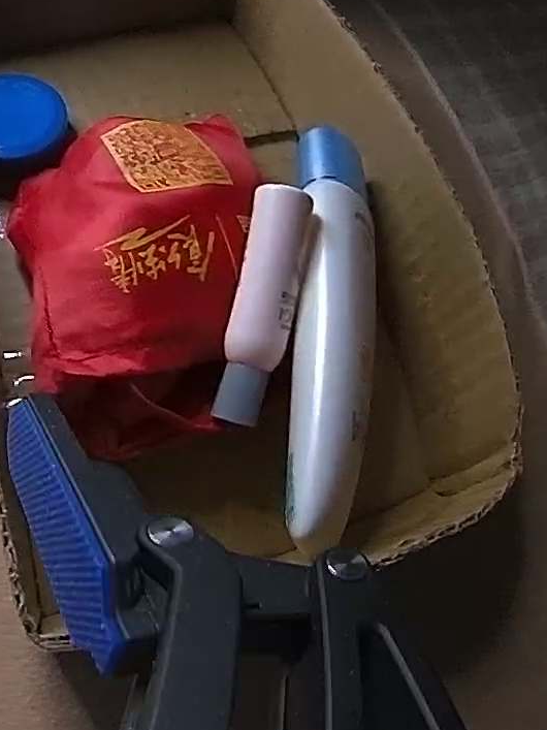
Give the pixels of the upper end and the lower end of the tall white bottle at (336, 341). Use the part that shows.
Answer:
(335, 125) and (301, 553)
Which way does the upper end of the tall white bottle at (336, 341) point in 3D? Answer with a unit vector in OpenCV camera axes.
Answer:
(0.12, -0.89, 0.44)
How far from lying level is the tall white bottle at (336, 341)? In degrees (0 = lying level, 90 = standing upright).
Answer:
4 degrees
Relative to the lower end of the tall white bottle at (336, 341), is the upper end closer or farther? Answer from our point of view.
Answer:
farther
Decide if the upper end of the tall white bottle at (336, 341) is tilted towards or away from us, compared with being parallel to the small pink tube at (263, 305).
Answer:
away
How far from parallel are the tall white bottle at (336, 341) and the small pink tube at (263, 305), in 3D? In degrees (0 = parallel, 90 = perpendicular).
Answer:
25 degrees
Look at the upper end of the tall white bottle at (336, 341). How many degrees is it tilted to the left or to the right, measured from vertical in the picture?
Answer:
right by 5 degrees
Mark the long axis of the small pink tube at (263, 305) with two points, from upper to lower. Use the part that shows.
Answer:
(284, 184) and (232, 424)
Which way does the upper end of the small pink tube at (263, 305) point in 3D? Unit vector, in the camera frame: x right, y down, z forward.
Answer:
(0.24, -0.97, 0.04)
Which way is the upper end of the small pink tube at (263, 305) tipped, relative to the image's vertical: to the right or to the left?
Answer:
right
